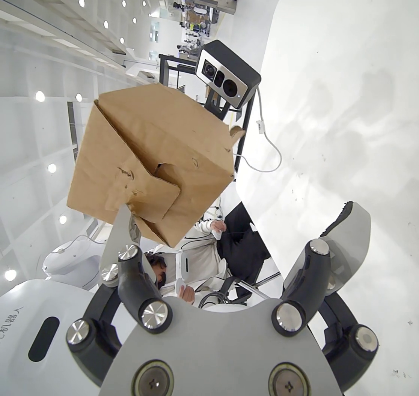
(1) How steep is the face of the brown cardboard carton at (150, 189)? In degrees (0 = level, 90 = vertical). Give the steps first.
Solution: Normal (right, down, forward): x=-0.10, y=0.63, z=-0.77
Up: x=-0.99, y=-0.08, z=-0.14
Result: 81 degrees
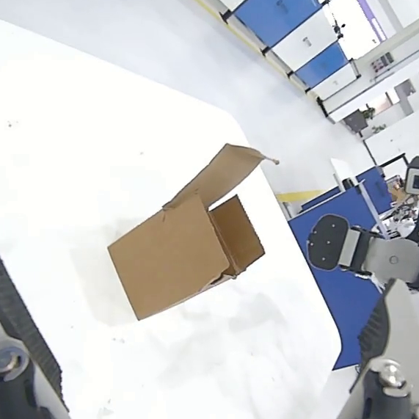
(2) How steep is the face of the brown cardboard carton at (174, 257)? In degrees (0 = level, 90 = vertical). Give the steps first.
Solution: Normal (right, down, forward): x=-0.41, y=-0.07, z=-0.91
Up: x=0.76, y=-0.47, z=-0.45
Result: 83 degrees
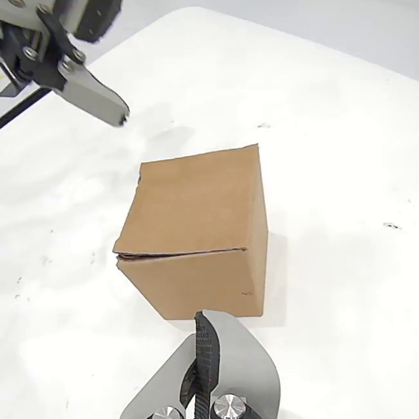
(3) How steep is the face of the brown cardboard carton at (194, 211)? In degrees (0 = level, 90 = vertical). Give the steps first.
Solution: Normal (right, down, forward): x=-0.24, y=-0.70, z=-0.67
Up: x=-0.29, y=-0.67, z=-0.68
Result: 3 degrees
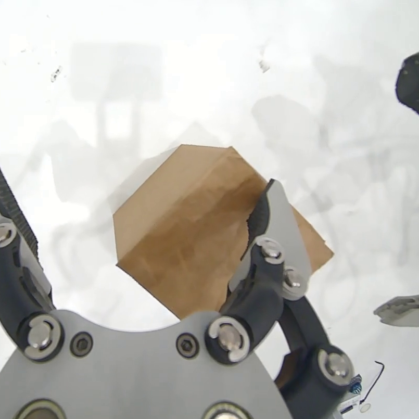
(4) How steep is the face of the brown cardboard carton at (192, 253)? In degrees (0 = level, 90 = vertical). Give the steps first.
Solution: Normal (right, down, forward): x=0.37, y=0.24, z=-0.90
Up: x=0.36, y=0.30, z=-0.88
Result: 4 degrees
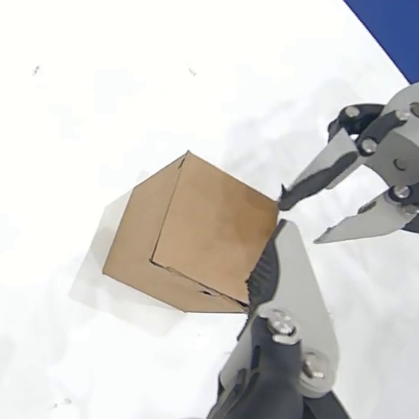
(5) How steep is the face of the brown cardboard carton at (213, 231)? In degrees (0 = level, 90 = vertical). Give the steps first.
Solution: Normal (right, down, forward): x=0.56, y=-0.24, z=-0.79
Up: x=0.58, y=-0.24, z=-0.78
Result: 1 degree
